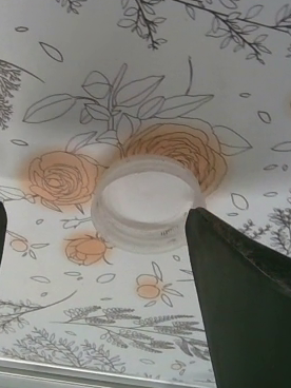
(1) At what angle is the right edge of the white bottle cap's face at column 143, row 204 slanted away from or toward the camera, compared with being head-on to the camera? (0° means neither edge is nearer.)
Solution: toward by 2°
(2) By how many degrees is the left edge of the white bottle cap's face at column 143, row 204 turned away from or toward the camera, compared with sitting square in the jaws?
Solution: away by 6°
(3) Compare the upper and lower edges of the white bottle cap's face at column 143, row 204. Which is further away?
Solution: lower
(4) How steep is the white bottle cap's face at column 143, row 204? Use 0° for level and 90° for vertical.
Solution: 2°
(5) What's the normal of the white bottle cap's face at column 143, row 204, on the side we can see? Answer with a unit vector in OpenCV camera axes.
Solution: x=-0.02, y=0.66, z=-0.75
